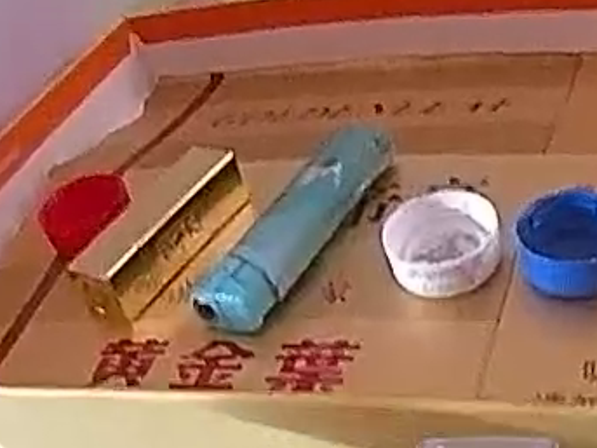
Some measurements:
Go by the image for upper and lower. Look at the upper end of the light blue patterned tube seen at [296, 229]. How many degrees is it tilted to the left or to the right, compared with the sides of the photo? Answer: To the right by 39 degrees.
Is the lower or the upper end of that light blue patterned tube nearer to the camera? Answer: The lower end.
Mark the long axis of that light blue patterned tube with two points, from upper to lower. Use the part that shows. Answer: [380, 128] and [214, 332]
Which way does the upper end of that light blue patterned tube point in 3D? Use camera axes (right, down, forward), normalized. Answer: [0.50, -0.62, 0.60]
